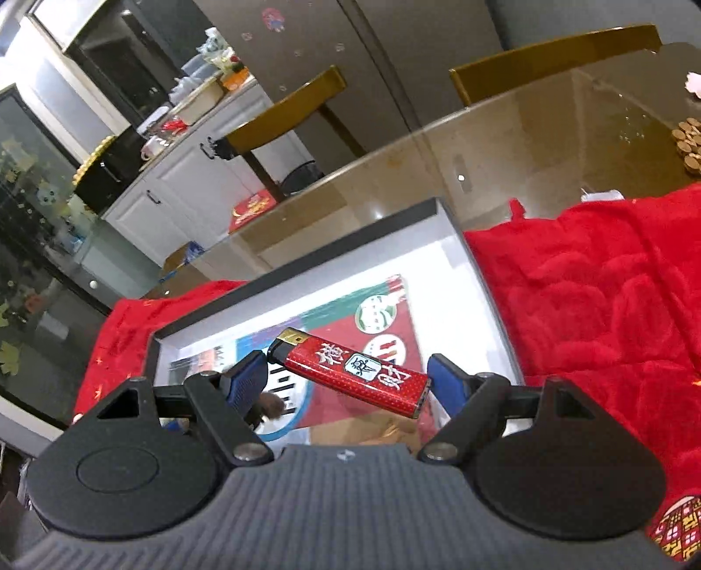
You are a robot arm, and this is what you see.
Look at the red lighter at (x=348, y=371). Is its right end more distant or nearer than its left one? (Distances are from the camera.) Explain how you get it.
Ends: right (x=424, y=399); left (x=272, y=339)
Axis, left to right (right, down, forward): [0.90, 0.27, -0.35]
Result: nearer
